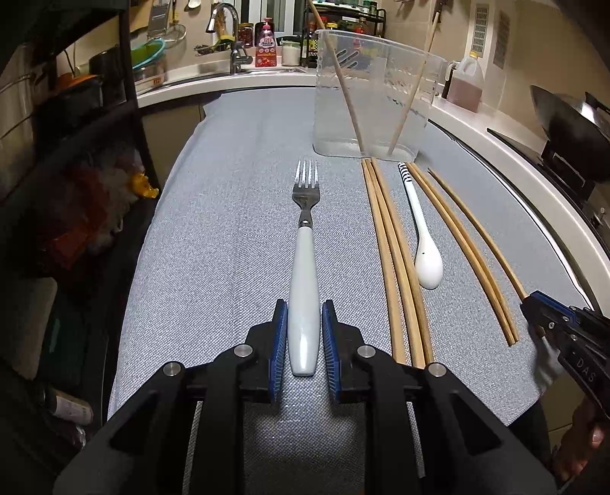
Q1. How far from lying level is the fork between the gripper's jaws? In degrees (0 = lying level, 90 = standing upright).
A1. 5°

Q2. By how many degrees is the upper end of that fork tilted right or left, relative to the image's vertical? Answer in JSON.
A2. {"direction": "right", "degrees": 1}

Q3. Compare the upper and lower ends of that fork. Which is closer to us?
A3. The lower end

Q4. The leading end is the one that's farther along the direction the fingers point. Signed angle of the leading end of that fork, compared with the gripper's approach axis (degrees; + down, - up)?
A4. -27

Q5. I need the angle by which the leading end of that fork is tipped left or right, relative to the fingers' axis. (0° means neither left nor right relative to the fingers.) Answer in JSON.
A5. {"direction": "right", "degrees": 1}

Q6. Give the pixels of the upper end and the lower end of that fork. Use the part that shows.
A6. (306, 160) and (303, 376)

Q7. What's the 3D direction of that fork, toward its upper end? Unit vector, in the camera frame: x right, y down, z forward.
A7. (0.01, -0.68, 0.73)

